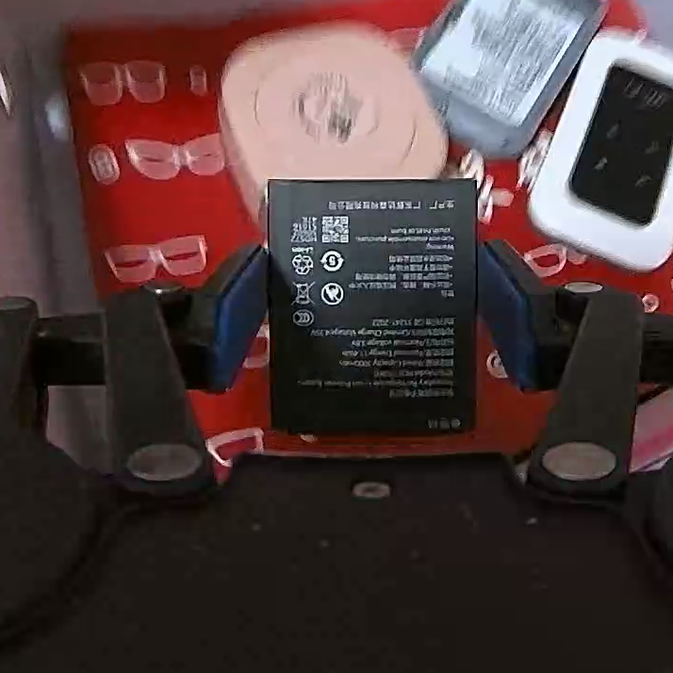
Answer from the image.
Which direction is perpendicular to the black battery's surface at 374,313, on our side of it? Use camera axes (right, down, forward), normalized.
[-0.11, 0.09, -0.99]
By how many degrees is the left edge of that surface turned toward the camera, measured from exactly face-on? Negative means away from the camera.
-3
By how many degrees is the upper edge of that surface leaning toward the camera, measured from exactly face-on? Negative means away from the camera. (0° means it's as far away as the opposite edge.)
3
